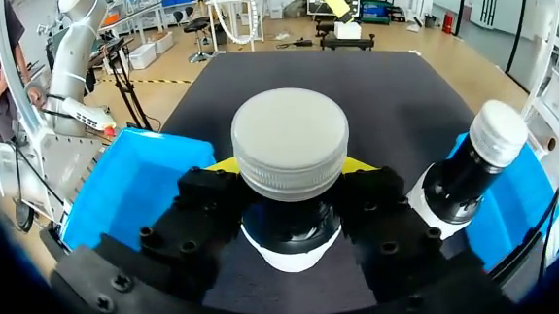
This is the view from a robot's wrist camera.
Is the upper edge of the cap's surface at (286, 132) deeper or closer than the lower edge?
deeper
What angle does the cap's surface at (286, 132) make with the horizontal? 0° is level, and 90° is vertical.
8°
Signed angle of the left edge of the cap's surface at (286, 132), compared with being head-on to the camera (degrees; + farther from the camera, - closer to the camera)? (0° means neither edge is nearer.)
2
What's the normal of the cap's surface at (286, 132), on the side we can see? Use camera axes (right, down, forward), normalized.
(-0.05, -0.48, -0.88)
